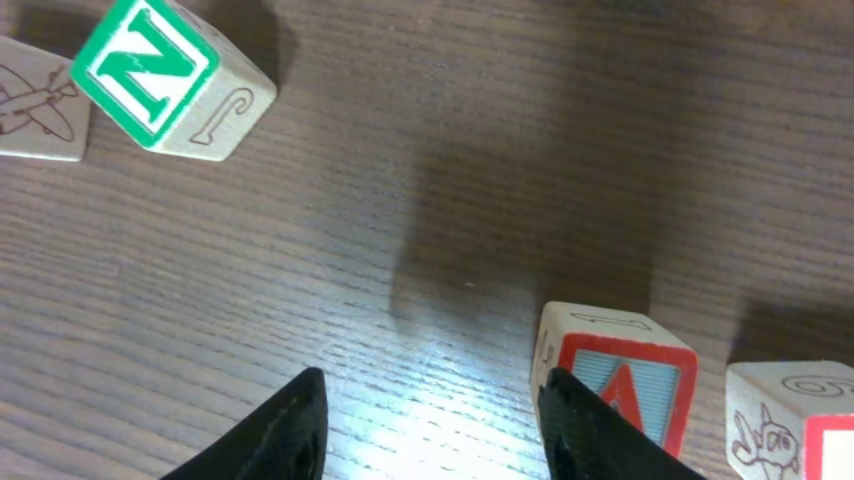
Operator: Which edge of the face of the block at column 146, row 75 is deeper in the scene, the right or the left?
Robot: left
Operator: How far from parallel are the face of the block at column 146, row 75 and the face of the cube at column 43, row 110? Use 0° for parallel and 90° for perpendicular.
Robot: 88°
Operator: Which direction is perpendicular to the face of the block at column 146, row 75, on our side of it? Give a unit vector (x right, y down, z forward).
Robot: [-0.09, 0.09, -0.99]
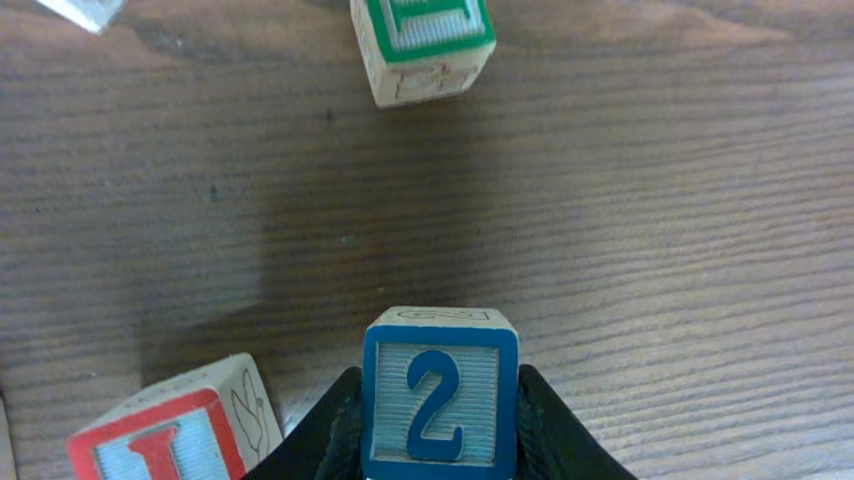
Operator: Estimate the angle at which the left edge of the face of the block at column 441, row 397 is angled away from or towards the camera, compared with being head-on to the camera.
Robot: away by 2°
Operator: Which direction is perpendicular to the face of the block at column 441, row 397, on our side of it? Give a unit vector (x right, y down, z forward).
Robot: [-0.06, -0.05, -1.00]
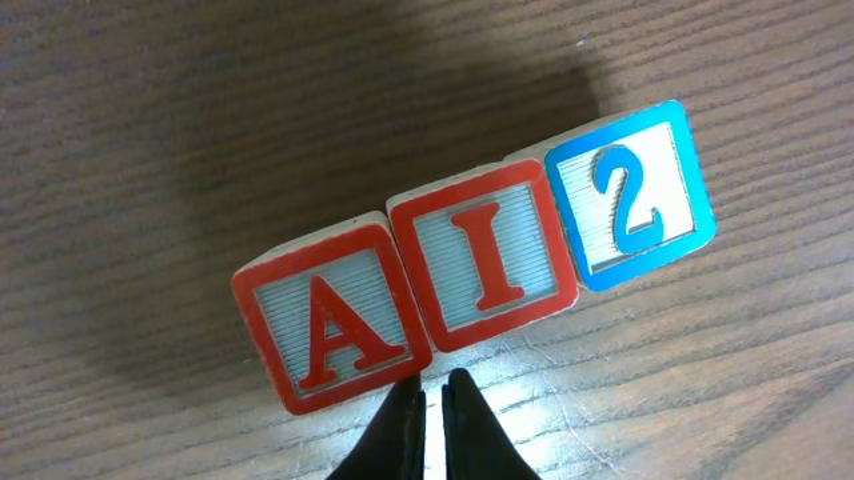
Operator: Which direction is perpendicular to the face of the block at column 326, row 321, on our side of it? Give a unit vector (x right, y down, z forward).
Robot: [0.10, 0.13, -0.99]
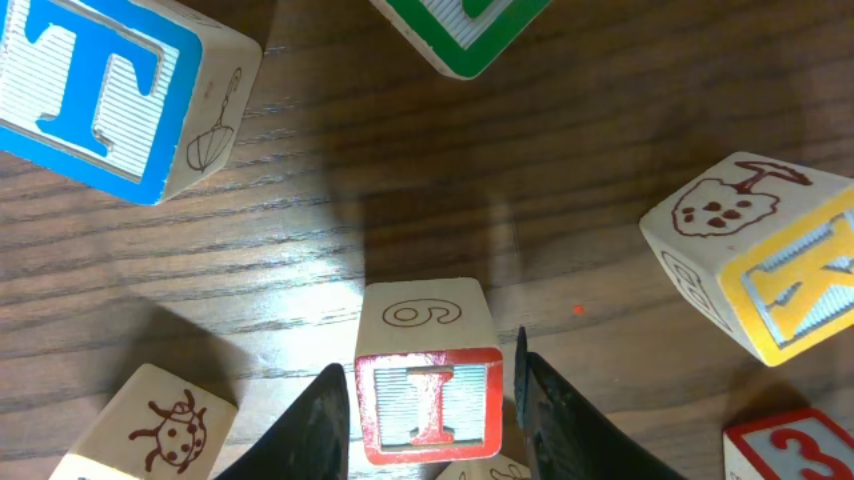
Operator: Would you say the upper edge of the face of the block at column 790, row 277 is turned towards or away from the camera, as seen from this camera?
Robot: towards
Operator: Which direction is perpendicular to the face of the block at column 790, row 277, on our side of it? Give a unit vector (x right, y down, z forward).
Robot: [0.06, 0.36, -0.93]
